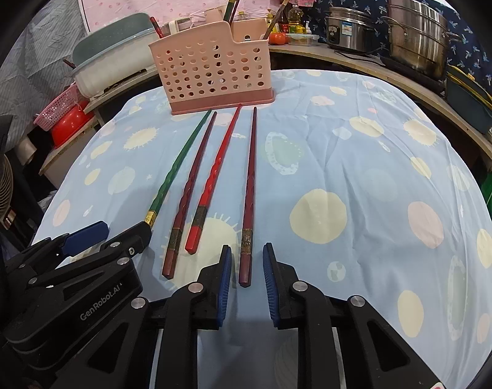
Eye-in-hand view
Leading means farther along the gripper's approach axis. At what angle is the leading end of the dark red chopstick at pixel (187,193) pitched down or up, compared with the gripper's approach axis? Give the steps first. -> Ends: upper (216,111); lower (166,278)
Axis, lower to upper (right, down, forward): [0.04, -0.76, 0.65]
Fingers: [0.01, -0.21, 0.98]
Result: up by 38°
